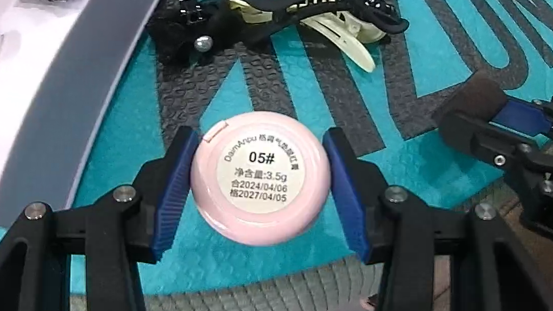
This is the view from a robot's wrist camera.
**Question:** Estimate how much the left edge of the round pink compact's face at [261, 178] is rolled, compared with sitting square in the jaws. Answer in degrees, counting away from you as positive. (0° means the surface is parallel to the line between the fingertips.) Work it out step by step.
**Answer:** Normal (right, down, forward): (0.07, -0.20, -0.98)
Line between the fingertips: (1.00, -0.01, 0.06)
Result: -1

